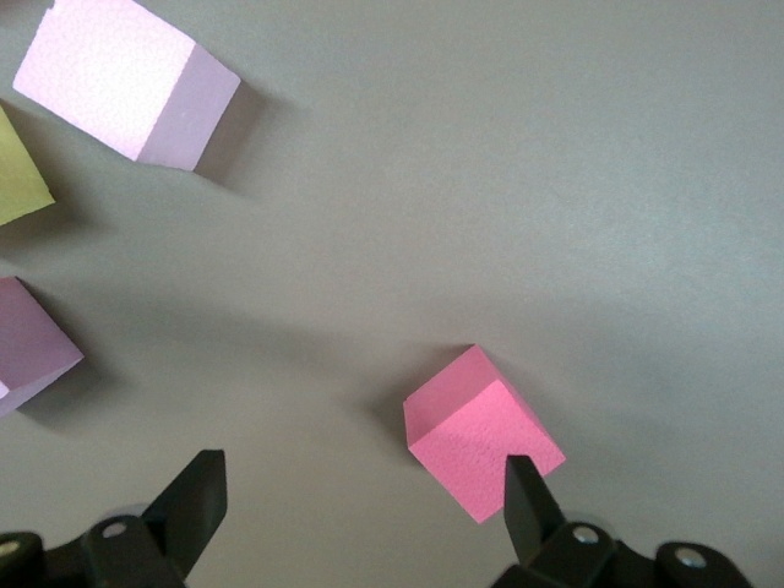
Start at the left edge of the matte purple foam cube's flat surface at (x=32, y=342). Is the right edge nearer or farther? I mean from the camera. Farther
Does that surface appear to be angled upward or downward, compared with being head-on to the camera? Up
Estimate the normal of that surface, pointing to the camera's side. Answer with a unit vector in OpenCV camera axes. (0.82, -0.56, -0.10)
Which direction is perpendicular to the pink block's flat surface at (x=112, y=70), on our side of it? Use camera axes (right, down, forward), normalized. (0.01, 0.18, -0.98)
